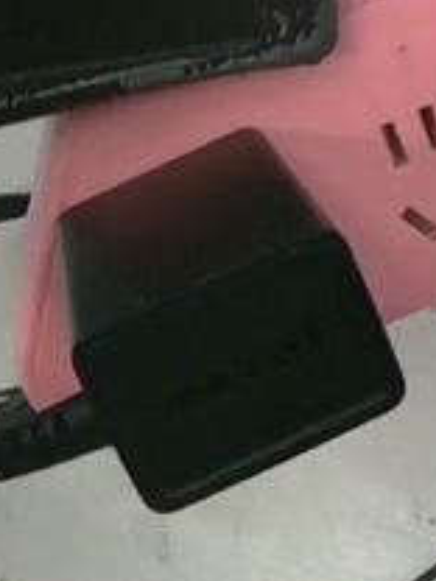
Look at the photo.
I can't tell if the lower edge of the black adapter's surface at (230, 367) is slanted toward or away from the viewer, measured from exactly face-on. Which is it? away
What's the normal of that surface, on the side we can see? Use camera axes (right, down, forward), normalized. x=0.16, y=0.29, z=-0.94
